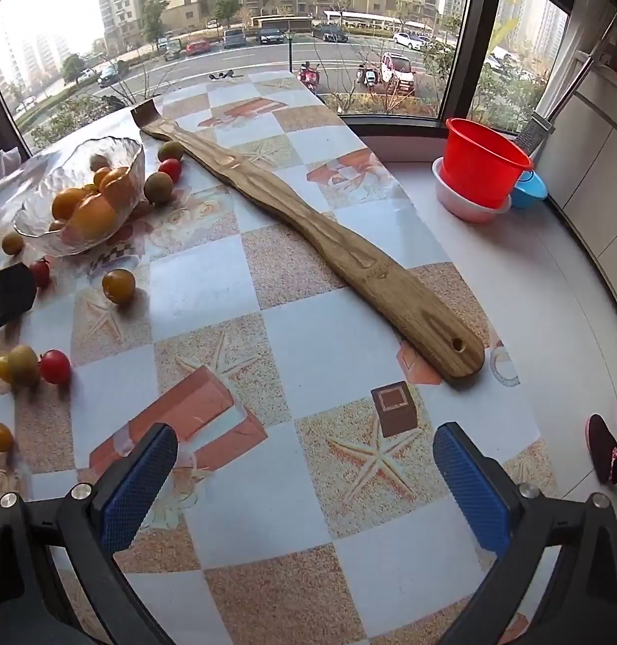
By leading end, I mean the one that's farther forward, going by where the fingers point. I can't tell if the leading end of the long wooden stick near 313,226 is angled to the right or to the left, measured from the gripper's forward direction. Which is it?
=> Left.
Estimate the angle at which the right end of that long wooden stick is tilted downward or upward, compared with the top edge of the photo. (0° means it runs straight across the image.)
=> 37 deg down.
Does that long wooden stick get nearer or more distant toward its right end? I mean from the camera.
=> Nearer.
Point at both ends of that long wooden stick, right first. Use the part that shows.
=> 477,372 and 131,110
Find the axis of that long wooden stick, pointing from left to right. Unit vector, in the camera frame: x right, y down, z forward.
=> (0.66, 0.66, -0.35)
